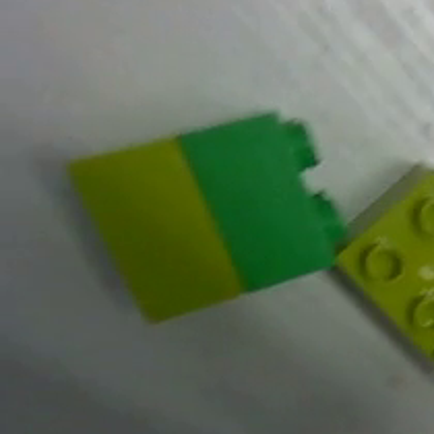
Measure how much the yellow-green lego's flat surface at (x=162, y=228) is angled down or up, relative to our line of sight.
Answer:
9 degrees down.
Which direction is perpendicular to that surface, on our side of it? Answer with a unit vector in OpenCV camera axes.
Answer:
x=-0.05, y=0.13, z=-0.99
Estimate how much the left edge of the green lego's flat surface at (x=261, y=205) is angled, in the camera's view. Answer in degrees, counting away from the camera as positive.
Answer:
-3
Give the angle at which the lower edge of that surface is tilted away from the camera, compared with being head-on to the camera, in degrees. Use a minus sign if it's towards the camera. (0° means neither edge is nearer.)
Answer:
4
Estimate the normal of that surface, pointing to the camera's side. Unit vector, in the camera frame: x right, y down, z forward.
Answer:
x=0.01, y=0.08, z=-1.00
